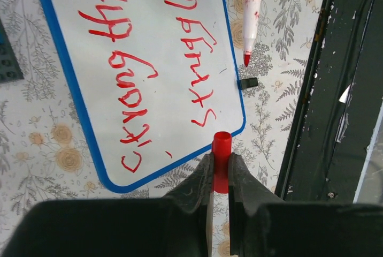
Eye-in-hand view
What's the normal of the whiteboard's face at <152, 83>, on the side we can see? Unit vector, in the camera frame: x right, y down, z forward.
[0.69, -0.03, -0.73]
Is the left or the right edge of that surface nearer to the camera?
left
